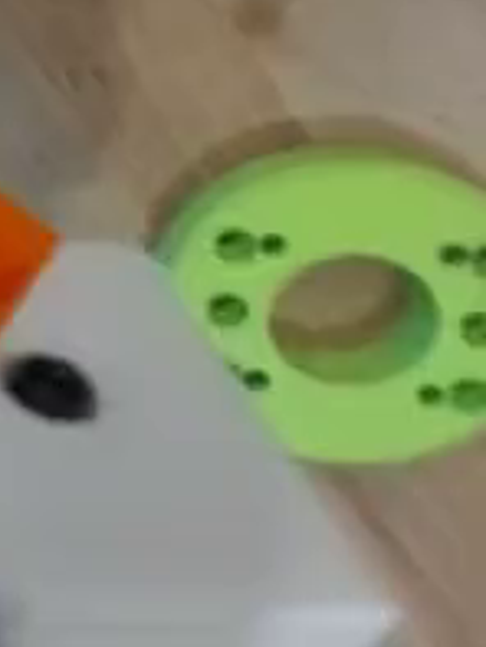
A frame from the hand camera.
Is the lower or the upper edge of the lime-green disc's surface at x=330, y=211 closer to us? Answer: upper
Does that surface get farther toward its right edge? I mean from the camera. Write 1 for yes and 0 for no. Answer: 1
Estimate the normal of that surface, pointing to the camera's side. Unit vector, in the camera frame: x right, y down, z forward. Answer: x=0.25, y=0.39, z=-0.89
